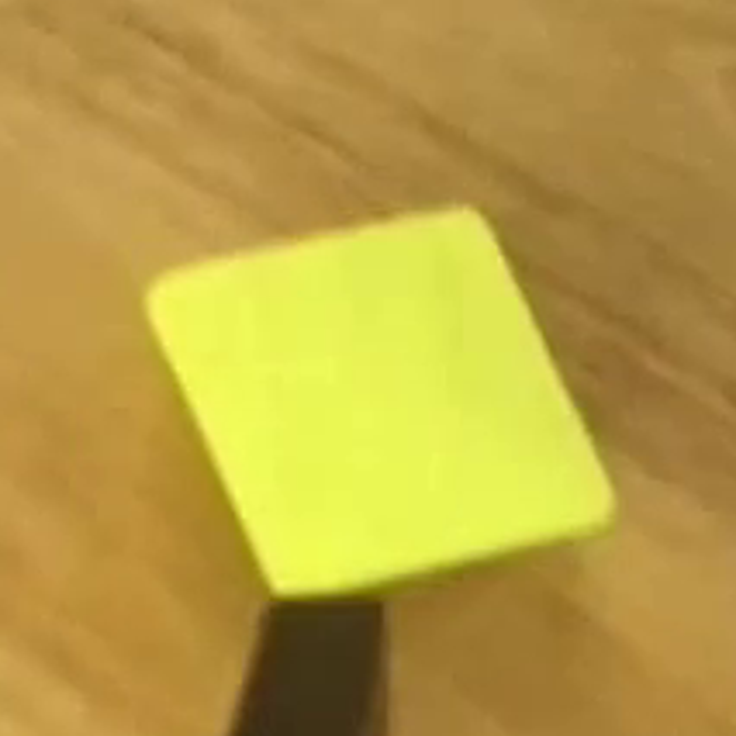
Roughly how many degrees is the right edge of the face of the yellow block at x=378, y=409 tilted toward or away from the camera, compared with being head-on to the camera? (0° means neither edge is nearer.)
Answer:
0 degrees.
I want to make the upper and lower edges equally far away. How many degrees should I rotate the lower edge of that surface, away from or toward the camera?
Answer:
Turn it 4 degrees away from the camera.
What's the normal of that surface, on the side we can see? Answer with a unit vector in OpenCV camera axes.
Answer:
(0.00, -0.09, -1.00)
